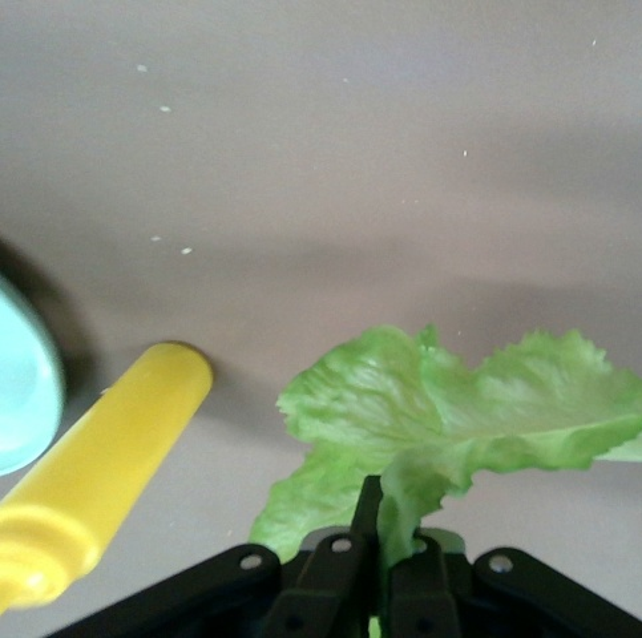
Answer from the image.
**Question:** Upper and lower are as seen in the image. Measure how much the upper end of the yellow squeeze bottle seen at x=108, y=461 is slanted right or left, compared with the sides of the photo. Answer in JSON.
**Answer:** {"direction": "right", "degrees": 35}

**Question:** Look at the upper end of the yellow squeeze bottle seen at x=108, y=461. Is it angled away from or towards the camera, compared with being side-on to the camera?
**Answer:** away

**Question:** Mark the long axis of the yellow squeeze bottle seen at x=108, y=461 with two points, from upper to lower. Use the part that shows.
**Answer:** x=188, y=346 and x=0, y=611

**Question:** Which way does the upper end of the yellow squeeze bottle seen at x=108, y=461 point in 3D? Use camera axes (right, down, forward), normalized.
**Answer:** (0.18, -0.52, 0.83)

